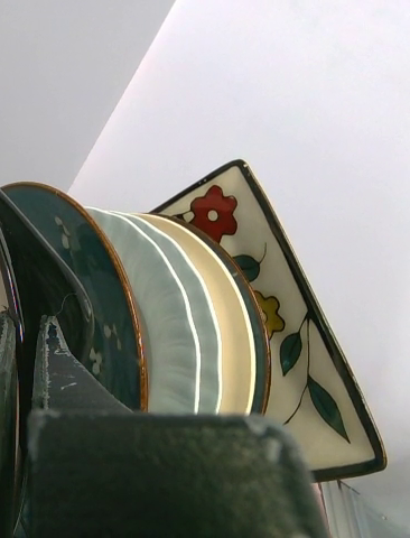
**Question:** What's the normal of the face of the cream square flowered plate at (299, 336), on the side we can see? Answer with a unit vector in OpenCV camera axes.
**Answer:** [-0.65, 0.02, -0.76]

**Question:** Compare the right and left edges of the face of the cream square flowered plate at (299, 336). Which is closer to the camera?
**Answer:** the right edge

